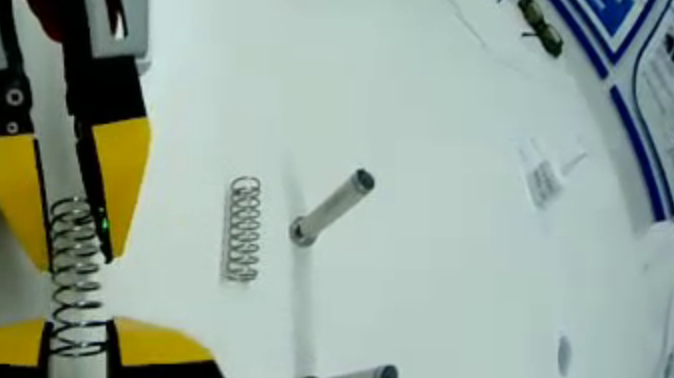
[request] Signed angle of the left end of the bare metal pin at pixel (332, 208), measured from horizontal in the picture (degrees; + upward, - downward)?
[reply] -40
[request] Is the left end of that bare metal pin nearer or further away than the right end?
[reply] Further away
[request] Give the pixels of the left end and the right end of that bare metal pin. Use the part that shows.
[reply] (292, 241) and (371, 175)
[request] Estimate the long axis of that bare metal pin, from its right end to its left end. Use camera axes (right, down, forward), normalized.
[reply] (-0.54, 0.46, 0.70)
